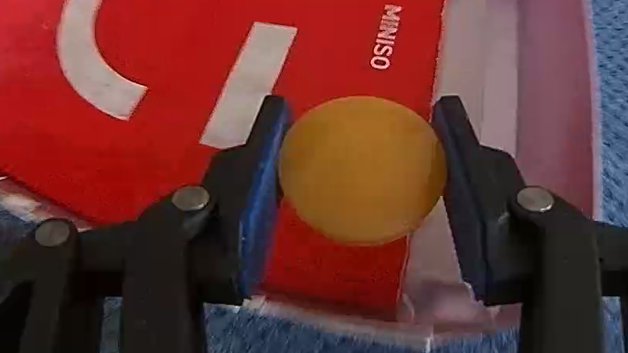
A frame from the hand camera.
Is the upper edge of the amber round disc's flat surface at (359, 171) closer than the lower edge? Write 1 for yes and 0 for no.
0
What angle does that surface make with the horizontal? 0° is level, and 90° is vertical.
5°
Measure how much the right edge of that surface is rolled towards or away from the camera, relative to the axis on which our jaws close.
towards by 1°
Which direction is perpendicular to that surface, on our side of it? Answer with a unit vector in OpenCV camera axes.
(-0.10, -0.30, -0.95)
